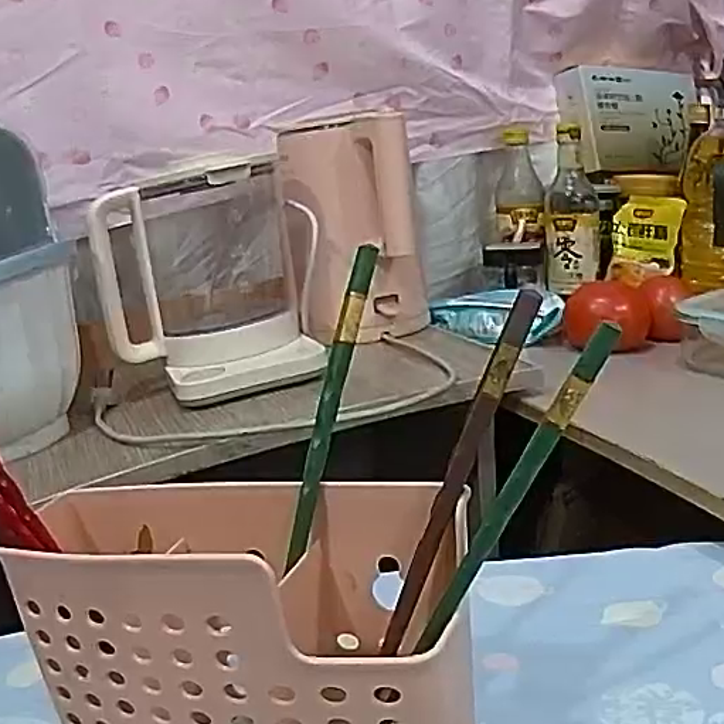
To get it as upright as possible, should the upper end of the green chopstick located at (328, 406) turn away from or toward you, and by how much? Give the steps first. Ends: upper (370, 243); lower (292, 572)
Axis, lower to upper (right, down, forward): x=0.22, y=-0.97, z=0.07
Up: x=-0.11, y=-0.97, z=-0.23
Result: Turn it 16° toward me.
